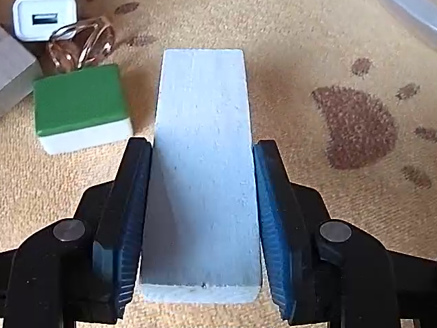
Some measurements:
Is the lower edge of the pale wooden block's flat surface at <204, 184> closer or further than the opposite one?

Closer.

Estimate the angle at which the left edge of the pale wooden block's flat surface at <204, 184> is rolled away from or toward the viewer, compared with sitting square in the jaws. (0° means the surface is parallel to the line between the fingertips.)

0°.

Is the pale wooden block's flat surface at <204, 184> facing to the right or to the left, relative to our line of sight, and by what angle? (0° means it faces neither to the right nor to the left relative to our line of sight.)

To the right by 1°.

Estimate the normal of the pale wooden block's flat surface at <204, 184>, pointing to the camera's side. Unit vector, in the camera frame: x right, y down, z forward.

x=0.05, y=-0.53, z=-0.85

